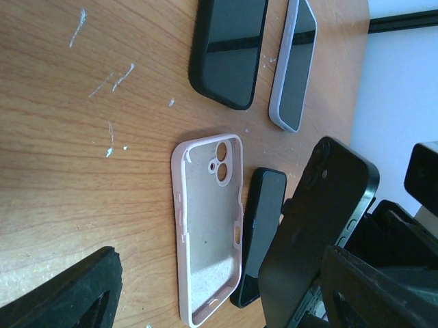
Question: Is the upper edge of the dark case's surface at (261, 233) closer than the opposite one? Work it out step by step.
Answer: Normal (right, down, forward): [0.81, 0.14, -0.57]
Result: yes

